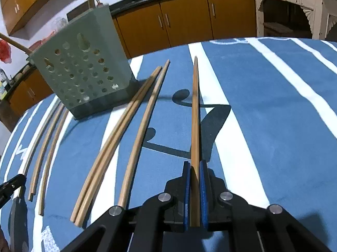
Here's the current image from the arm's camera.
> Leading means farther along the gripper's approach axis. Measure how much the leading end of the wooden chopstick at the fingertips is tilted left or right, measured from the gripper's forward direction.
0 deg
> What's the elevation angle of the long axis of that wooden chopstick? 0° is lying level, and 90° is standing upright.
1 deg
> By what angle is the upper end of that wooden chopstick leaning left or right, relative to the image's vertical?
0 deg
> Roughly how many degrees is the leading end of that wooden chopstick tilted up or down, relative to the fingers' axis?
33 deg up
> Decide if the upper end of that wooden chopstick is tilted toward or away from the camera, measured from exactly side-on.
away
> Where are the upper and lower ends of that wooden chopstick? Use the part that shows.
(x=196, y=56) and (x=195, y=226)
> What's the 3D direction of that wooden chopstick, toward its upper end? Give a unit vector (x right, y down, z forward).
(0.12, -0.74, 0.66)
